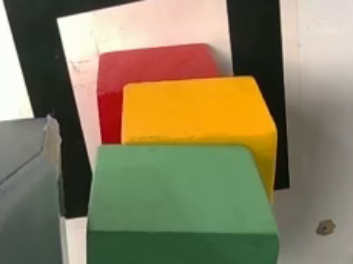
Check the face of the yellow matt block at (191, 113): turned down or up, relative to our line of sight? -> Up
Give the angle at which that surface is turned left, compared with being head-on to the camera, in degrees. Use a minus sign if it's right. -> 0
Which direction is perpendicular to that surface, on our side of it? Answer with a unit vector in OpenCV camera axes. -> [-0.01, -0.88, -0.47]
